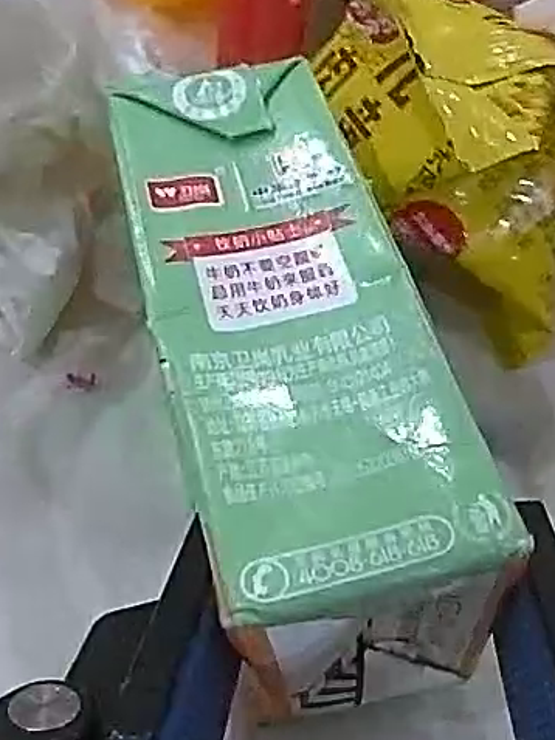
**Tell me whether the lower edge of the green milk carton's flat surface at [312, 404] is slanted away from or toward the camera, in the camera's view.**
Toward.

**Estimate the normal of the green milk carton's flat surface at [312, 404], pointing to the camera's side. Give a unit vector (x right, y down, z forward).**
[-0.07, -0.61, -0.79]

